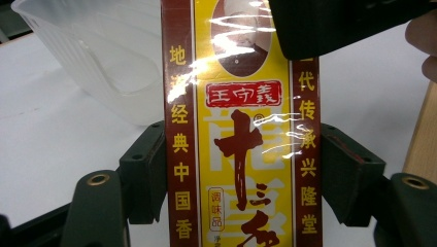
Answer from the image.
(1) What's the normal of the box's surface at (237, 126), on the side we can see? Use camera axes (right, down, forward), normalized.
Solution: [-0.01, 0.02, -1.00]
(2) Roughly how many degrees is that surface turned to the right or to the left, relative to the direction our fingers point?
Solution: left by 1°
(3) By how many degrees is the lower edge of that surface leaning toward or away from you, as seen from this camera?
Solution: away by 2°
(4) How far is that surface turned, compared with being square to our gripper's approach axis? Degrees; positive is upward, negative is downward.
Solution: 16
